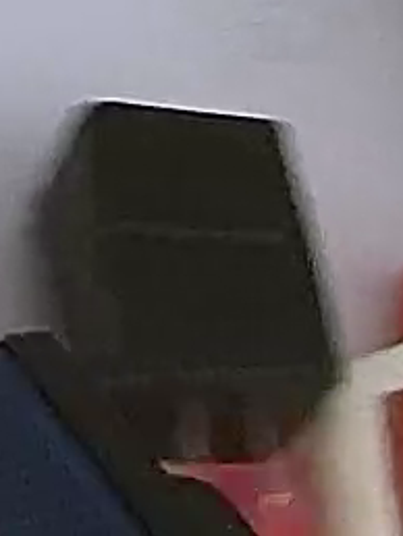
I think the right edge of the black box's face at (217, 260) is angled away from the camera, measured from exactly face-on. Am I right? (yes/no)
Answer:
Yes
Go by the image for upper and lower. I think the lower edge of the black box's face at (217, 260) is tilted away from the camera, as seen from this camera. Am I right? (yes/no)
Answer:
No
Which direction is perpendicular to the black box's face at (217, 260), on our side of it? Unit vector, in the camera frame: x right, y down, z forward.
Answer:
x=0.43, y=-0.54, z=-0.73
